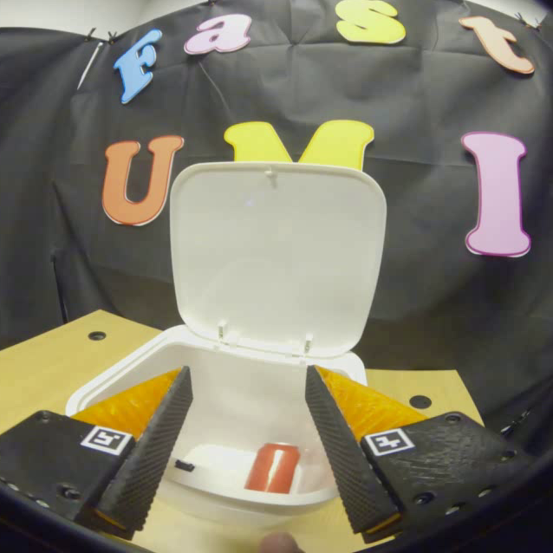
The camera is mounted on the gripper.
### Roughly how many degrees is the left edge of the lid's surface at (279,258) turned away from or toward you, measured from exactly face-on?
12° away

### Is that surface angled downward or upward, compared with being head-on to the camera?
down

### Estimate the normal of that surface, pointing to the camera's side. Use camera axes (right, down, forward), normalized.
(-0.21, 0.35, -0.91)

